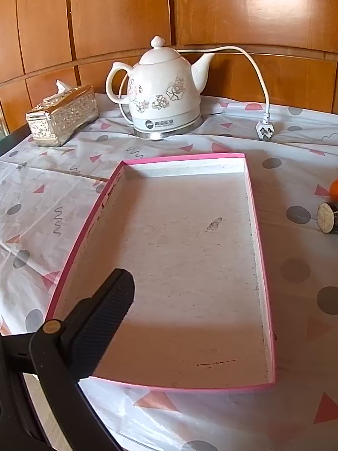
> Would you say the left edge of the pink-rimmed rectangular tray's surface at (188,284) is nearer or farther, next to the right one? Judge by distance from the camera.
farther
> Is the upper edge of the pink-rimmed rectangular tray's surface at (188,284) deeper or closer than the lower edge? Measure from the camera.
deeper
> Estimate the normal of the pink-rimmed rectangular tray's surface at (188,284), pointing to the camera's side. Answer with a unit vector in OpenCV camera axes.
(-0.19, -0.71, -0.68)
